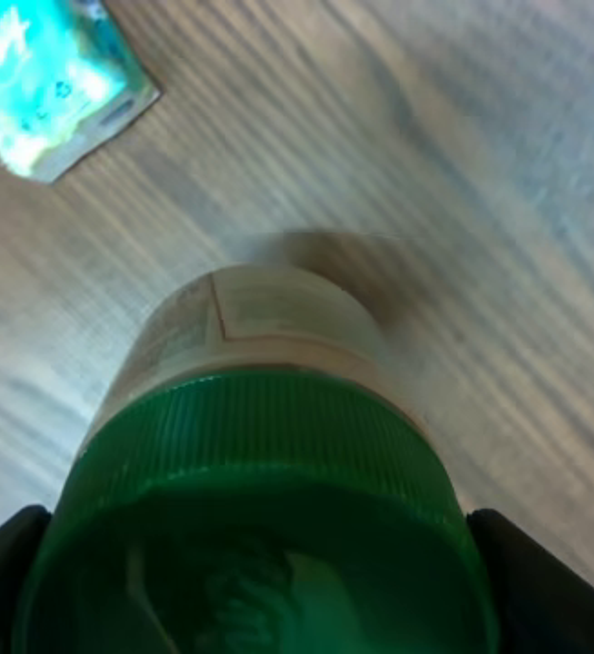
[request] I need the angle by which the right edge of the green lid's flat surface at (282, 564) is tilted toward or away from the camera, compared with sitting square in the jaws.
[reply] away by 2°
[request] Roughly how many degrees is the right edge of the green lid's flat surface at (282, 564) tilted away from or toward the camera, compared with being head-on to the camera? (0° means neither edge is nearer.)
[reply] away by 2°
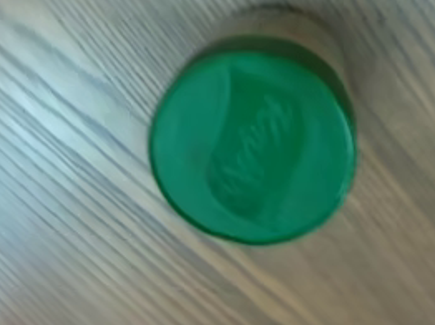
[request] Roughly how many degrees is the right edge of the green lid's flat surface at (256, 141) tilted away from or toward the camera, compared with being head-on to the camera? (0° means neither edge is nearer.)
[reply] toward by 6°
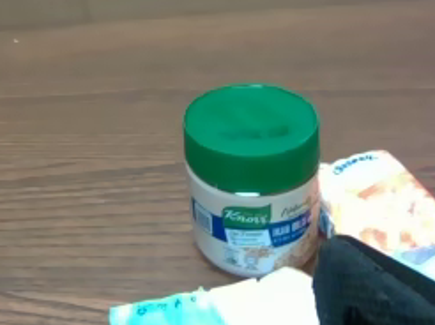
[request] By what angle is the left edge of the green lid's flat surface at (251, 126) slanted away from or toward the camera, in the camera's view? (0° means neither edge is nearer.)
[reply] away by 2°
